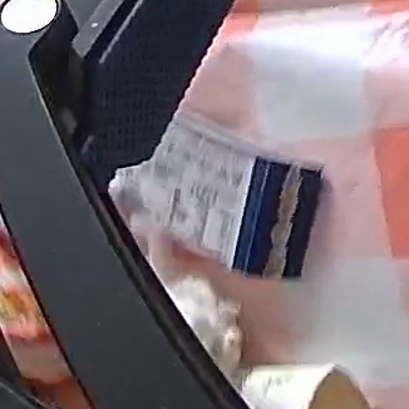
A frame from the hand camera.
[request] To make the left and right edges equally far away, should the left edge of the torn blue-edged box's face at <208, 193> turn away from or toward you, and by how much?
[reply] turn it toward me by 37 degrees
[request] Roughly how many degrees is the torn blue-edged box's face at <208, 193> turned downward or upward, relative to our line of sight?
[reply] down by 2 degrees
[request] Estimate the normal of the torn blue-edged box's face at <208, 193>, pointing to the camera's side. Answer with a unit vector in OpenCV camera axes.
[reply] x=-0.60, y=0.05, z=-0.80
